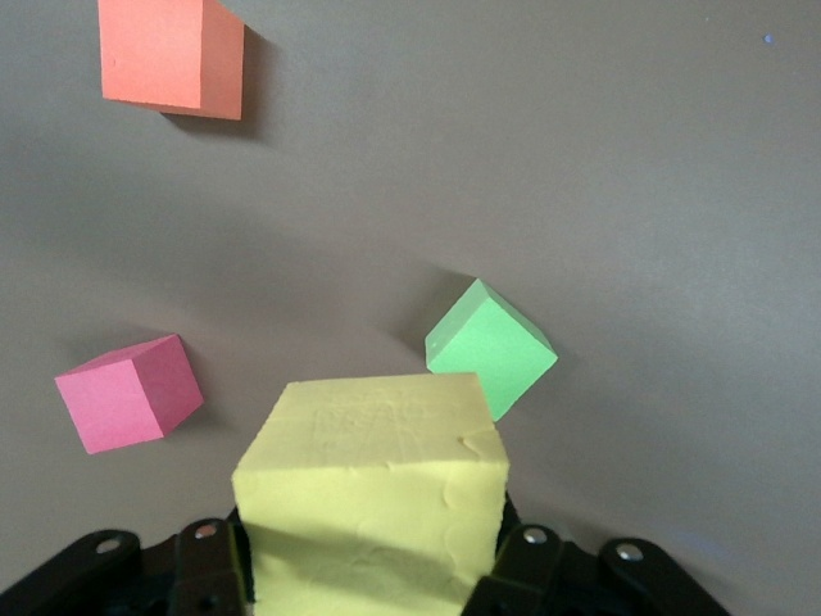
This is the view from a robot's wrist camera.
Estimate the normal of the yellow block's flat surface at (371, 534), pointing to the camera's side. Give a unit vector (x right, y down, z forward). [-0.01, 0.26, -0.97]
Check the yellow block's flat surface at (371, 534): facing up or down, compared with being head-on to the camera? Down.
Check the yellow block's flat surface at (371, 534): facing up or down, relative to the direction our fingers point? Down.
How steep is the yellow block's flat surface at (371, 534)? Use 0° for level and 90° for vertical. 4 degrees.
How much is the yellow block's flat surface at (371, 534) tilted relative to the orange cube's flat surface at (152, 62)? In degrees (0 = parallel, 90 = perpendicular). 4 degrees.
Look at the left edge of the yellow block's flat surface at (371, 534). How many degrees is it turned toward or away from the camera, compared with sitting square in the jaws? 0 degrees.
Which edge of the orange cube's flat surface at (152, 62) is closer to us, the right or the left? The right edge.
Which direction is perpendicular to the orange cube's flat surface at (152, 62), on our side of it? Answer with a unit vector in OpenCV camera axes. [-0.07, 0.23, -0.97]
